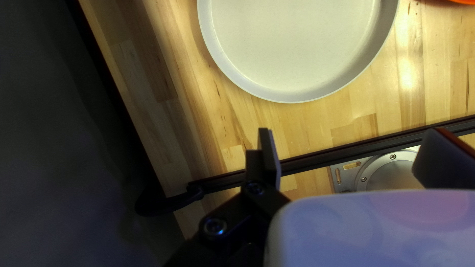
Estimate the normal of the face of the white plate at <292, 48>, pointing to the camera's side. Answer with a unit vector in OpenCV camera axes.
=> [-0.01, 0.31, -0.95]
